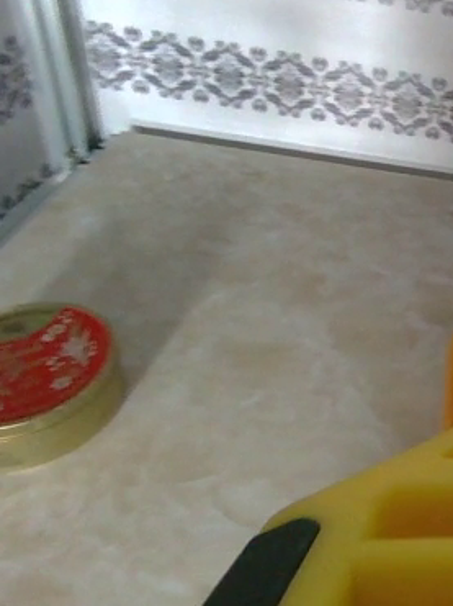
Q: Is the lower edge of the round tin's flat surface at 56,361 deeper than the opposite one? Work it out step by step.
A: Normal (right, down, forward): [-0.09, -0.72, -0.69]
Result: No.
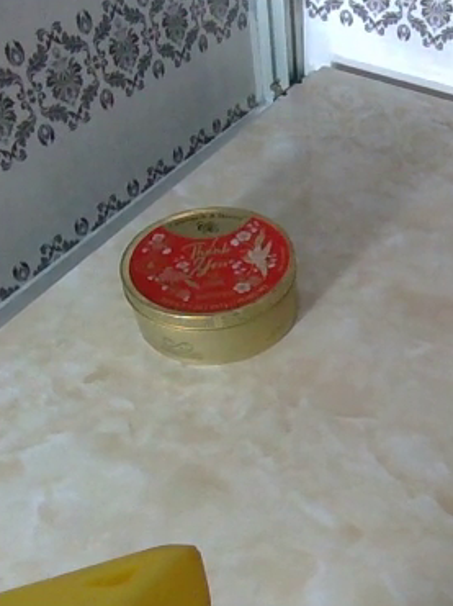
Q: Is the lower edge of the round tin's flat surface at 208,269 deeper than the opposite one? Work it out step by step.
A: Normal (right, down, forward): [-0.12, -0.71, -0.69]
Result: No.
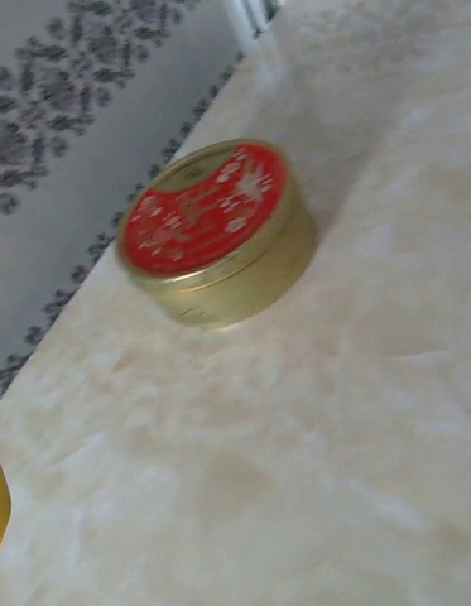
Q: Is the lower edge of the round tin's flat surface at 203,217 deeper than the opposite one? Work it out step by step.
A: Normal (right, down, forward): [-0.41, -0.59, -0.70]
Result: No.
